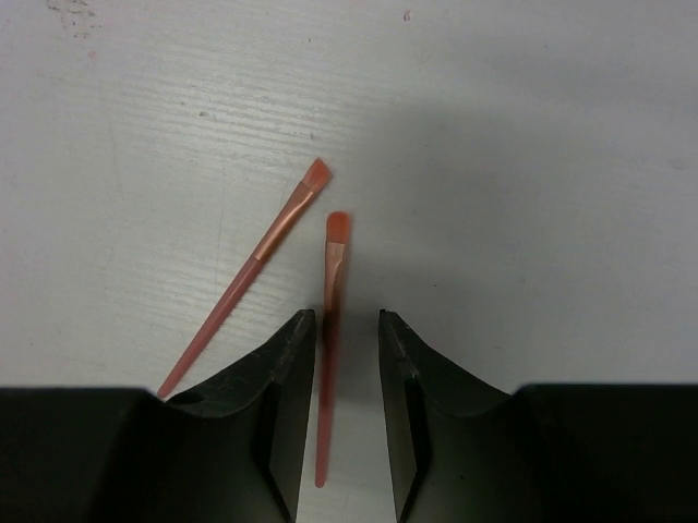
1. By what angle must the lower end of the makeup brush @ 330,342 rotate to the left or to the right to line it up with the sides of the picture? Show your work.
Ends: lower 321,487; upper 338,212
Result: turn it to the right by 4°
